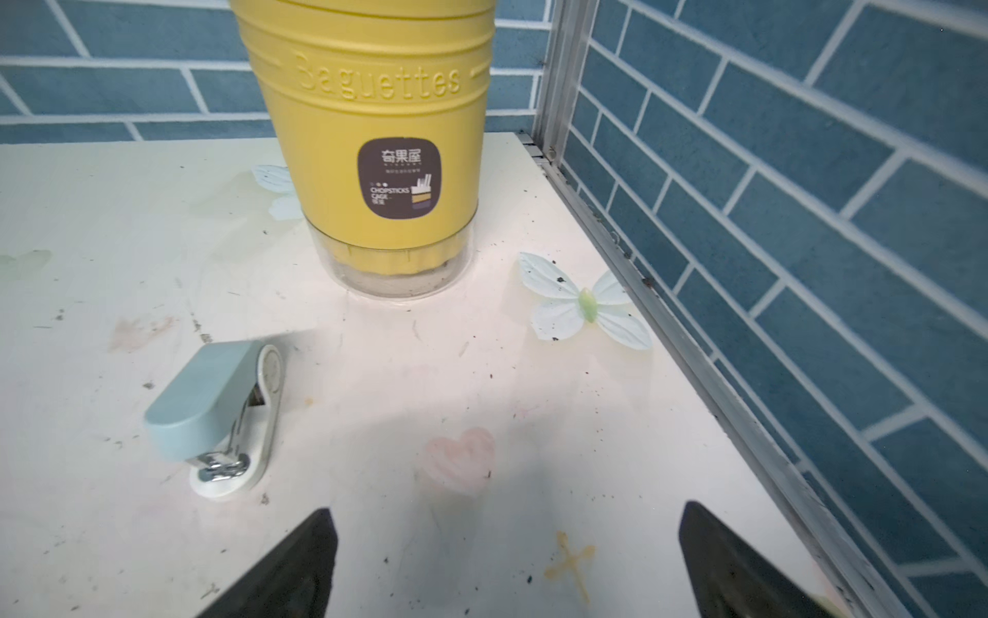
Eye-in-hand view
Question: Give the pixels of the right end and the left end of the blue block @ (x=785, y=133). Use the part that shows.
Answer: (x=864, y=186) and (x=714, y=85)

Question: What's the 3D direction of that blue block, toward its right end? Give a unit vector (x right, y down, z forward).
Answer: [0.30, 0.75, -0.59]

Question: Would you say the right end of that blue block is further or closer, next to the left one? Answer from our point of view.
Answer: Closer

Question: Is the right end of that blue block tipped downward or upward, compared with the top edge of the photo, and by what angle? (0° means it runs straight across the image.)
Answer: Down by 34 degrees

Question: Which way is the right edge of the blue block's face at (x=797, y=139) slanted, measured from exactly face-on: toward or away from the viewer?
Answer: Toward

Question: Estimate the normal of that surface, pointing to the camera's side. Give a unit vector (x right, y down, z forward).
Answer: [-0.95, 0.16, -0.28]

